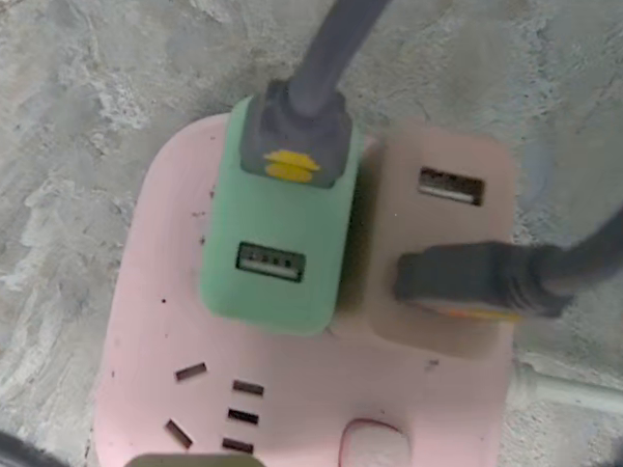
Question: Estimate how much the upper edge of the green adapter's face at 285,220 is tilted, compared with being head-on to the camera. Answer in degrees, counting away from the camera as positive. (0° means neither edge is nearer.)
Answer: 1

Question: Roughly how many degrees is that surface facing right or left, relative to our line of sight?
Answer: 8 deg right.

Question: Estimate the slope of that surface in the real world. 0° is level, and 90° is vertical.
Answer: 7 deg.

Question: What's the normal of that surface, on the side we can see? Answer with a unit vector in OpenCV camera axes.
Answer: [0.17, 0.00, -0.98]

